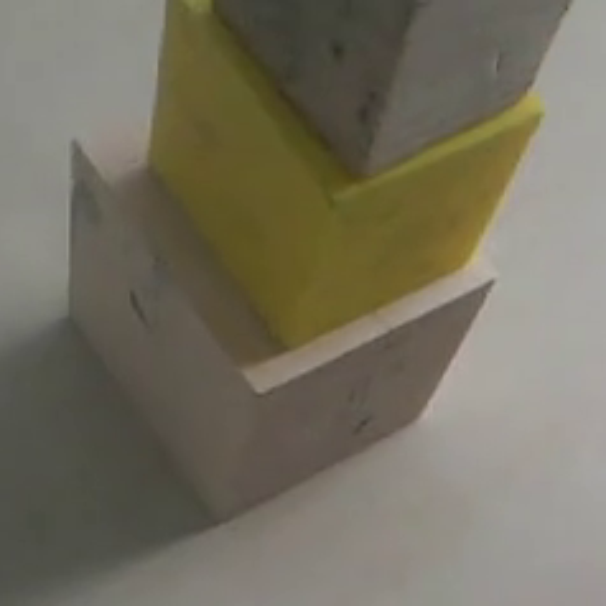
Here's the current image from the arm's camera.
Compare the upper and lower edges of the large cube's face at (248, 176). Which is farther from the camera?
The lower edge
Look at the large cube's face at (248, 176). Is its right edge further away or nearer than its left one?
Nearer
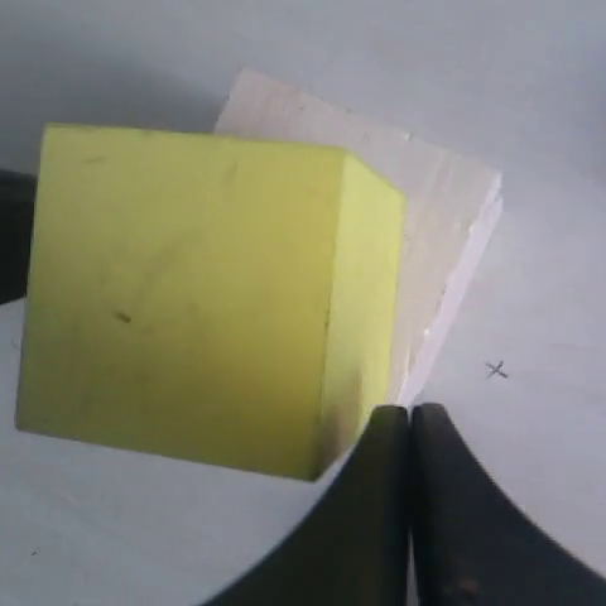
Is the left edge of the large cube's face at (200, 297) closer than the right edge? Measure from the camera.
No
